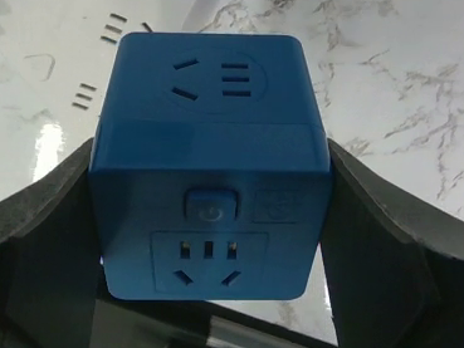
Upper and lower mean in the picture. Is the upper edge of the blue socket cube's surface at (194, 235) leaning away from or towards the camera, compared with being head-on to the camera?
towards the camera

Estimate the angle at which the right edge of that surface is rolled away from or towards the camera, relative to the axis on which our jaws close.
away from the camera by 1 degree

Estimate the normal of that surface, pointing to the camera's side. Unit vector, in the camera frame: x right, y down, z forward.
x=0.04, y=0.70, z=-0.71

